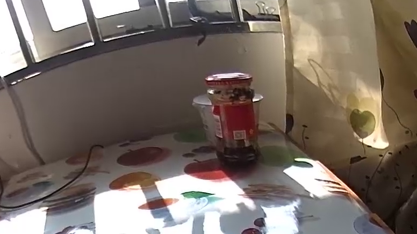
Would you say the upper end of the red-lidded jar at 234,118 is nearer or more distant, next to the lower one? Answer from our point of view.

Nearer.

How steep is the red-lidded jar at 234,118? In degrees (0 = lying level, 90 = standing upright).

89°.

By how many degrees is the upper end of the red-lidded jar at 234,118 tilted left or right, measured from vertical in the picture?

8° left.

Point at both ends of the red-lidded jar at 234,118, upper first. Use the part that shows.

226,72 and 240,165

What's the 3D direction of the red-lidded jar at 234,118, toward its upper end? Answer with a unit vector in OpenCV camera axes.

x=-0.14, y=-0.96, z=-0.24

